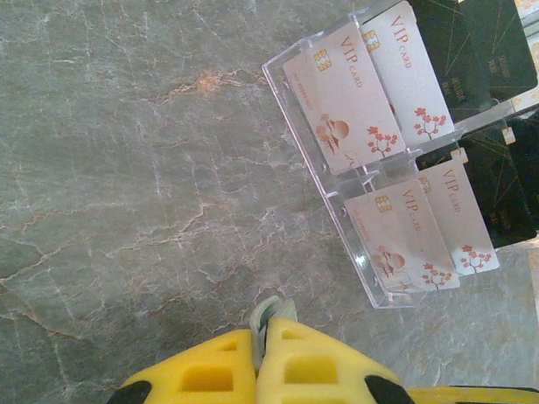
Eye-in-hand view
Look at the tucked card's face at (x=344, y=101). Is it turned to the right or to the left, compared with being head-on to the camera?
To the left
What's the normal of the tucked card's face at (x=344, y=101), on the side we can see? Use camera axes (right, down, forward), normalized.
x=-0.46, y=0.40, z=-0.79
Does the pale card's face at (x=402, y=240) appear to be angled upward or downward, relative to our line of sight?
Downward
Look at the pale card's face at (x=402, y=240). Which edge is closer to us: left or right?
The right edge
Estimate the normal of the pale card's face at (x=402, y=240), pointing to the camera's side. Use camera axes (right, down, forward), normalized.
x=-0.45, y=0.39, z=-0.81
